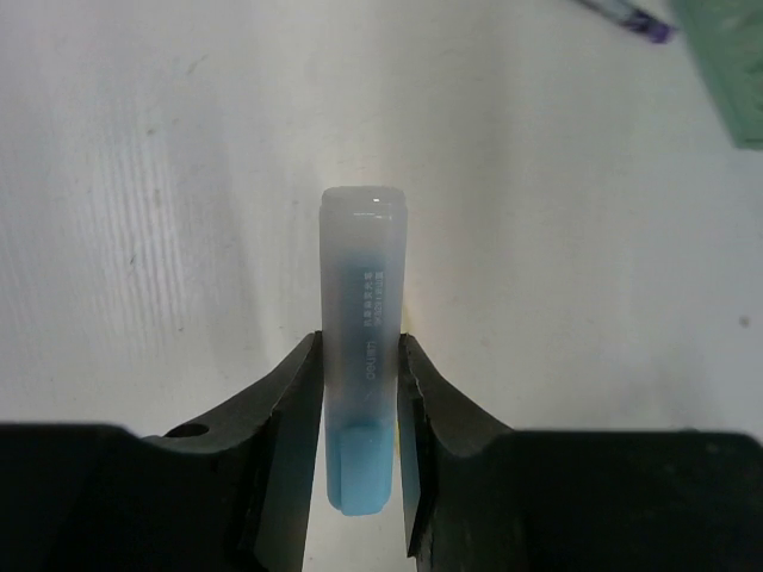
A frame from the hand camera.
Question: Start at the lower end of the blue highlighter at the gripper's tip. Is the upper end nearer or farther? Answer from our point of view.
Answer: Nearer.

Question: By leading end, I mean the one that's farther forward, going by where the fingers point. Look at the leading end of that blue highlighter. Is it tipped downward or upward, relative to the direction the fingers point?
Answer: Up.

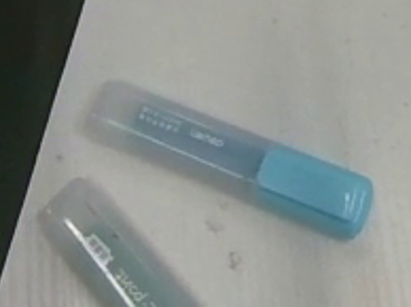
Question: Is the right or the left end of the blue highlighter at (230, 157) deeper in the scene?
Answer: Left.

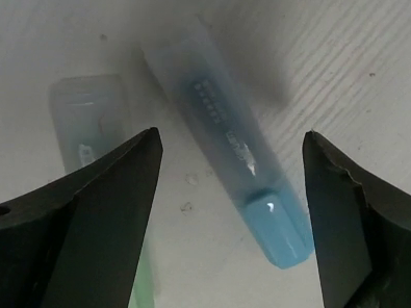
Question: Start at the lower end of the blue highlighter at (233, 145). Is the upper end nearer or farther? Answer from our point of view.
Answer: Nearer.

